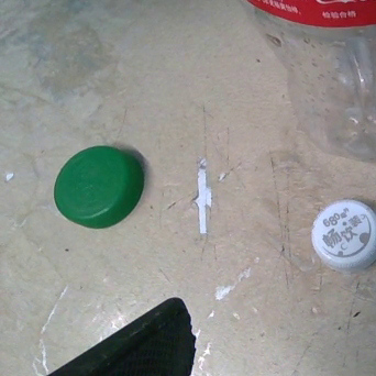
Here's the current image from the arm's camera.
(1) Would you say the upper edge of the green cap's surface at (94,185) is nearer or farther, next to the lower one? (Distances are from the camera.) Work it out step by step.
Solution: Normal (right, down, forward): (-0.36, -0.31, -0.88)
Result: Farther
